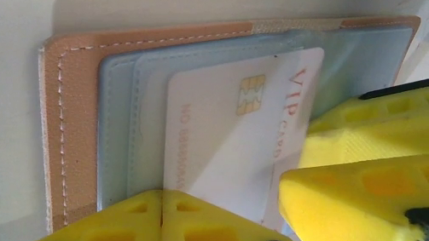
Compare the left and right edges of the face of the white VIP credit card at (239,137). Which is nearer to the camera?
left

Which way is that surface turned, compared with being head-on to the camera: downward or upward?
down

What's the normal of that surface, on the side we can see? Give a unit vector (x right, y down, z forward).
x=0.64, y=0.41, z=-0.65

